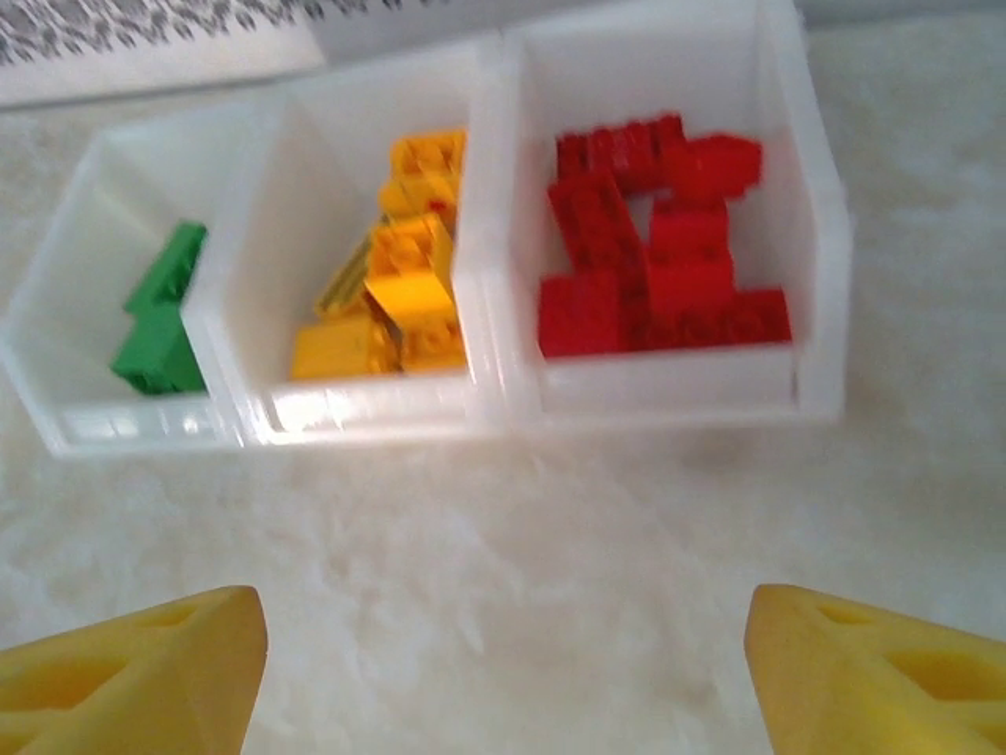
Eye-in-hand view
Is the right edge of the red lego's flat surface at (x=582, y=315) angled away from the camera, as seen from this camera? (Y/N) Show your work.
Normal (right, down, forward): (-0.29, -0.42, -0.86)
Result: N
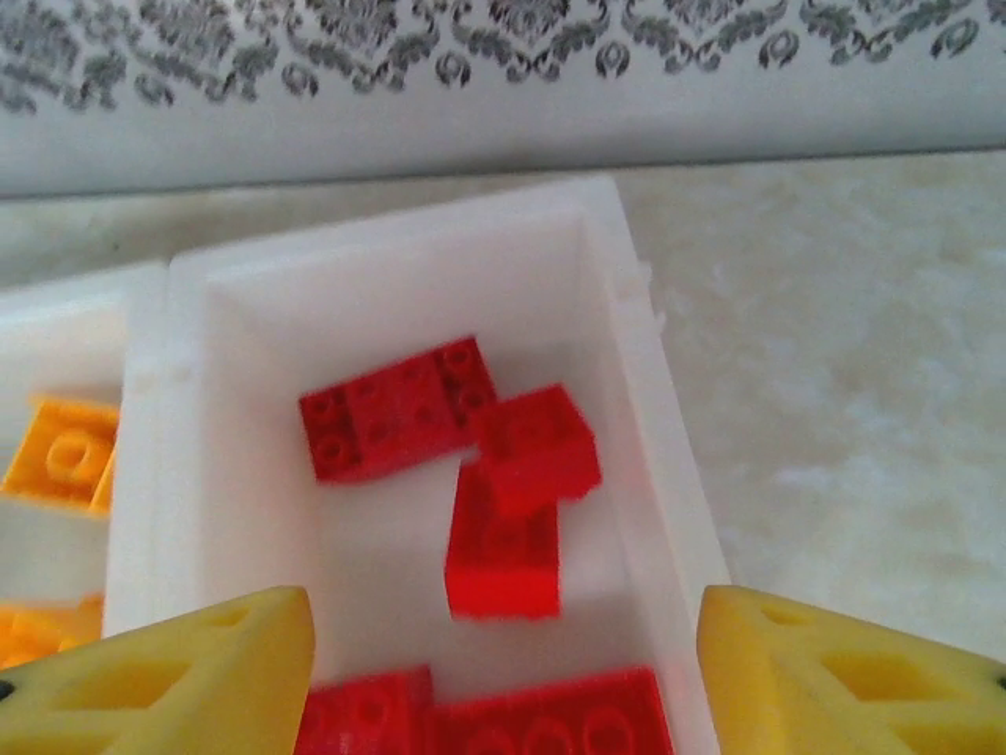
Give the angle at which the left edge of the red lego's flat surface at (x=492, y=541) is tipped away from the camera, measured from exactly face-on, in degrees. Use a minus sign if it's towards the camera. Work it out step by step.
Normal (right, down, forward): (-0.11, -0.81, -0.57)
Result: 9
